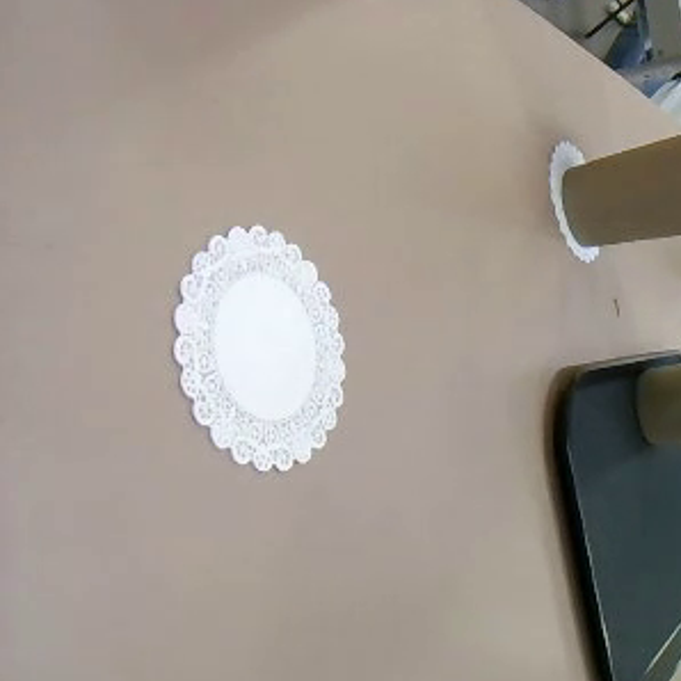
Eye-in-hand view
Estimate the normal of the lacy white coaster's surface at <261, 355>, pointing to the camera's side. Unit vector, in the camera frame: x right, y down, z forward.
[0.76, -0.18, -0.62]
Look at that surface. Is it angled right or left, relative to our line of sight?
Right.
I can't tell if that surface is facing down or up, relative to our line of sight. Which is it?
Up.
